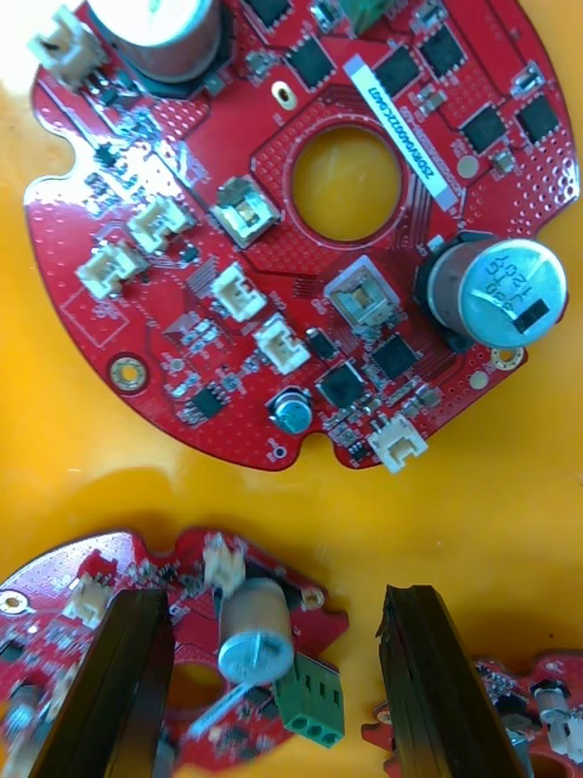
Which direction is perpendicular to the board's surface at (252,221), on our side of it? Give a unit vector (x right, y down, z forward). [0.06, 0.28, -0.96]
